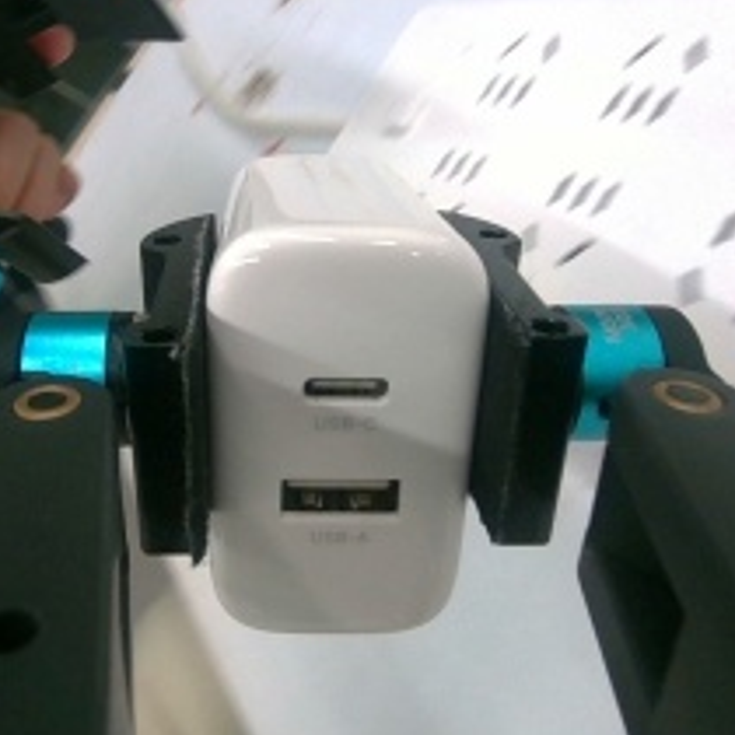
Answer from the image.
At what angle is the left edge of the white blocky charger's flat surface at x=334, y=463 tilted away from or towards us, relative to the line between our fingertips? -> 2° away
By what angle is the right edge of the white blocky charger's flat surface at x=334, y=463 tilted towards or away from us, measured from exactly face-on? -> 3° away
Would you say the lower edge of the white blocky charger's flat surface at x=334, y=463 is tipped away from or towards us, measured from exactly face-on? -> away
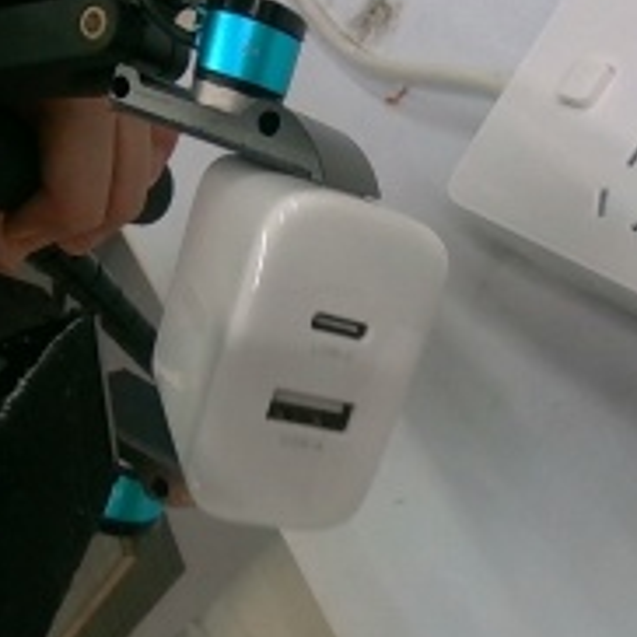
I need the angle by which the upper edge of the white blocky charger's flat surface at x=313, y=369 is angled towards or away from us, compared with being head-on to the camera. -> 18° towards
